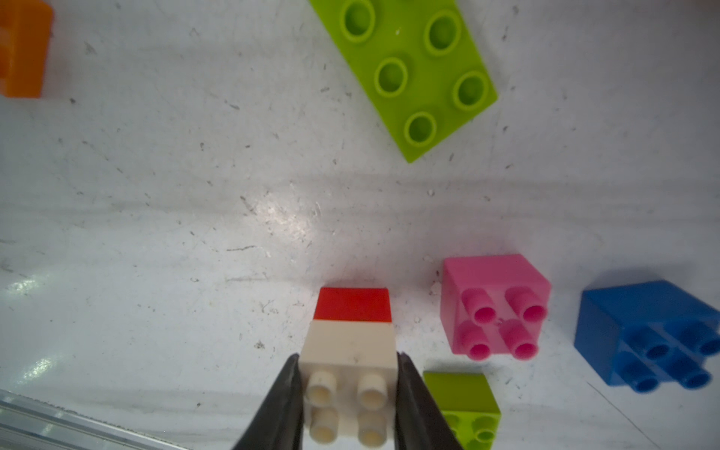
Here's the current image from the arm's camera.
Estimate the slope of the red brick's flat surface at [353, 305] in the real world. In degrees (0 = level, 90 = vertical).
85 deg
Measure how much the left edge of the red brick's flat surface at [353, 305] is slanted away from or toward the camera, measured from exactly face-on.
away from the camera by 1 deg
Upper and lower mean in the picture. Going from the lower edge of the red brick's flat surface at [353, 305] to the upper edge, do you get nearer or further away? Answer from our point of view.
further away
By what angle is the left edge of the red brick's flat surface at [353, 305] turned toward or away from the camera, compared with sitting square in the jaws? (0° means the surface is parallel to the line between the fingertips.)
away from the camera by 1 deg
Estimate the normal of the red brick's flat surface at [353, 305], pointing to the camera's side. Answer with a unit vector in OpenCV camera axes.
[-0.01, -0.95, -0.31]
